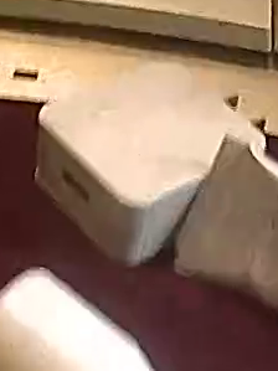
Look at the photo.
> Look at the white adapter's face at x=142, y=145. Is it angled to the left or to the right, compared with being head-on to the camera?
Right.
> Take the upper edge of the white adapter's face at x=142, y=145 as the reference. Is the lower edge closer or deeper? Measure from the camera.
Closer.
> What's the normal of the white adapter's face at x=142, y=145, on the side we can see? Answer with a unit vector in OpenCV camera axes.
(0.14, -0.70, -0.70)
